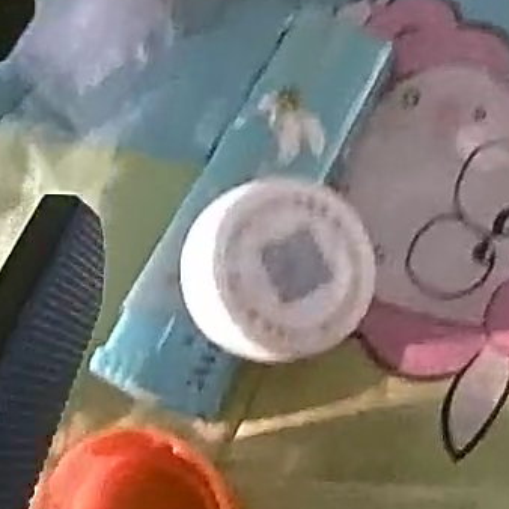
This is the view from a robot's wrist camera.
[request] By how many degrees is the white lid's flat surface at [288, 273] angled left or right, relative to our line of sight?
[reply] Right by 21°.
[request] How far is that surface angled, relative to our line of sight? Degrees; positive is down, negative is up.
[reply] -6
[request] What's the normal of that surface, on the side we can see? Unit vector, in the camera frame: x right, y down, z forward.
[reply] x=0.32, y=-0.11, z=-0.94
